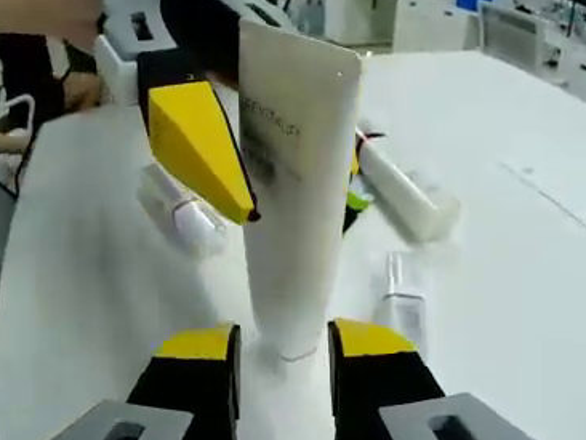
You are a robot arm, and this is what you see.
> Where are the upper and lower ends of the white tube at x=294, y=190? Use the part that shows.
x=296, y=20 and x=290, y=359
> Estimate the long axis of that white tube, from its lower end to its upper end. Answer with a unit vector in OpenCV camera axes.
(0.01, -0.78, -0.63)
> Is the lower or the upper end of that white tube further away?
lower
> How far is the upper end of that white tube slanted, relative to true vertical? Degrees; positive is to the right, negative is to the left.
0
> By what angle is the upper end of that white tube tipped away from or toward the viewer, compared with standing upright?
4° away
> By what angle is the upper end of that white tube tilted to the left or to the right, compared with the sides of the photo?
1° right
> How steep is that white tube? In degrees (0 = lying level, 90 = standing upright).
86°
